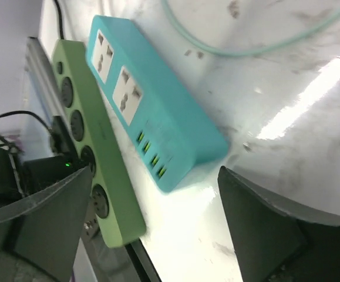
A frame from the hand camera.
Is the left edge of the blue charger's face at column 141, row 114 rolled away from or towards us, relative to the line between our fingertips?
away from us
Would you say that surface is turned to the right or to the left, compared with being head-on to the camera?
to the left
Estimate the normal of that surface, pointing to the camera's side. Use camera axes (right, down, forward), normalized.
x=-0.72, y=0.12, z=-0.69
